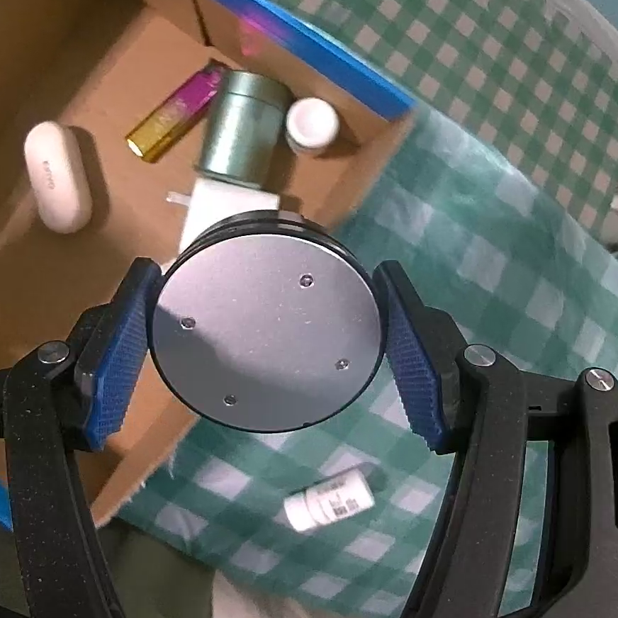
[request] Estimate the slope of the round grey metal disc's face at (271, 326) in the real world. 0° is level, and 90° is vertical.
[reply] 8 deg.
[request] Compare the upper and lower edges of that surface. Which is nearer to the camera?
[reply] Upper.
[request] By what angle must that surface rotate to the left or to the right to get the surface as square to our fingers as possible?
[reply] Turn it 1 deg right.
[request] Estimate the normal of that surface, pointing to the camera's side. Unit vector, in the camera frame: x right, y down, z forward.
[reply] [0.09, 0.34, -0.94]
